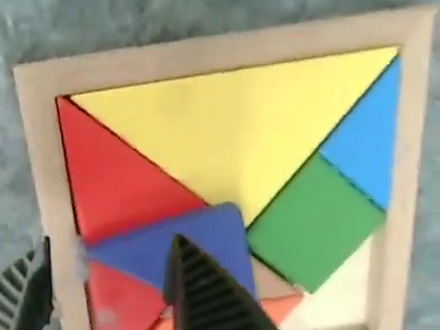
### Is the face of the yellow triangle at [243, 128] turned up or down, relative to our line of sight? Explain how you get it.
Normal (right, down, forward): x=0.26, y=0.28, z=-0.92
Result: Down.

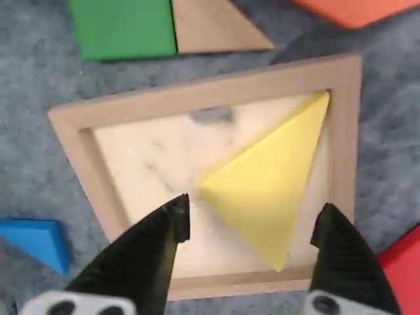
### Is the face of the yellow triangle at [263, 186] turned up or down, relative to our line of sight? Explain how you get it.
Normal (right, down, forward): x=-0.08, y=0.46, z=-0.89
Result: Down.

